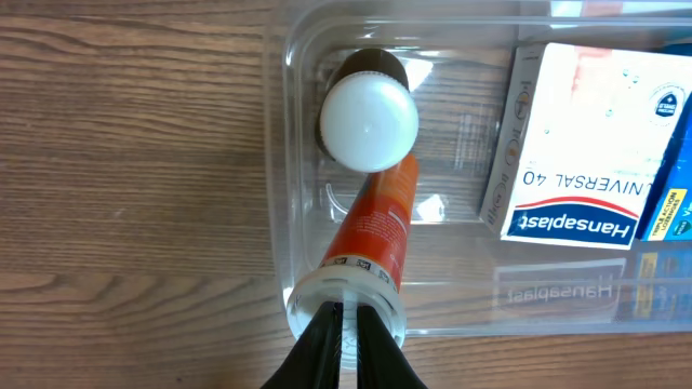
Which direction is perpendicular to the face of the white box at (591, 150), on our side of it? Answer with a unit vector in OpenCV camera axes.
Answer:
(-0.02, 0.31, -0.95)
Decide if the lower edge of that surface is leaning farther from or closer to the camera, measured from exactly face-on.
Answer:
farther
